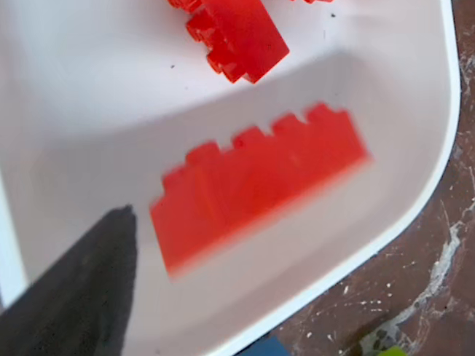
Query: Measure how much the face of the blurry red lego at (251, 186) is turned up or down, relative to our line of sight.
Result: 3 degrees down
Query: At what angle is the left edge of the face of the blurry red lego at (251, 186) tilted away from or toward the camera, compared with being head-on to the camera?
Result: 18 degrees toward
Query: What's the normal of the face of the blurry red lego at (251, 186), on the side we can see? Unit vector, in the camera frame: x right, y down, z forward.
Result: (0.28, 0.04, -0.96)
